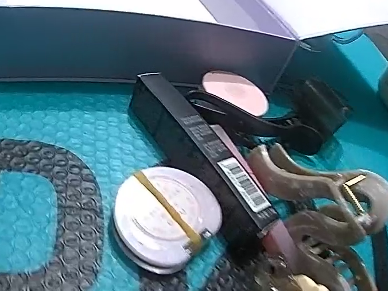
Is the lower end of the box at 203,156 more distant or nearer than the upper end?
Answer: Nearer
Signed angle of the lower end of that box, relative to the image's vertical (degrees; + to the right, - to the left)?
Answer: 40
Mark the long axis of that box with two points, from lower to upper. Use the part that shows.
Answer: 267,236 and 135,79
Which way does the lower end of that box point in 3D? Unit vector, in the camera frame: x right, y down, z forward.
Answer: [0.59, 0.68, -0.44]
